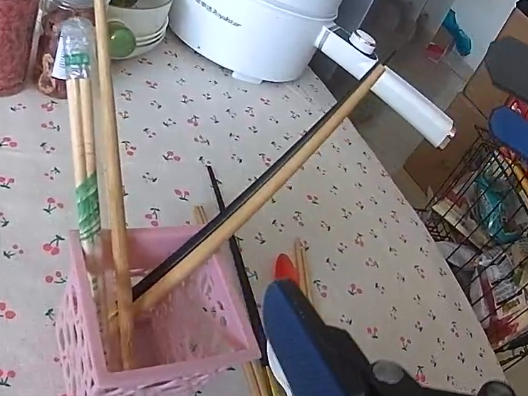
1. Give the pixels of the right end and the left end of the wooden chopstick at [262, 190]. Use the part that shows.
[384, 64] and [130, 307]
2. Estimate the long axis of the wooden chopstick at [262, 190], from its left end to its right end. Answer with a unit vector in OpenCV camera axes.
[0.73, -0.68, -0.07]
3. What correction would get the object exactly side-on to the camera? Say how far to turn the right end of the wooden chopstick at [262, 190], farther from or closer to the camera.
Turn it farther from the camera by 4°.
